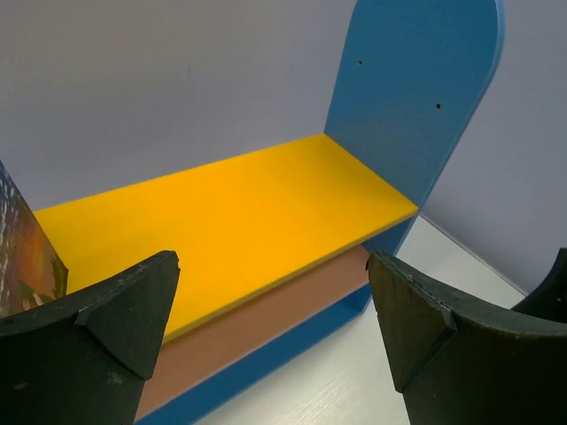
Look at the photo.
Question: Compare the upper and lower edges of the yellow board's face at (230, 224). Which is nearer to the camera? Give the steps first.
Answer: Normal (right, down, forward): (0.13, -0.72, -0.68)
Result: The lower edge

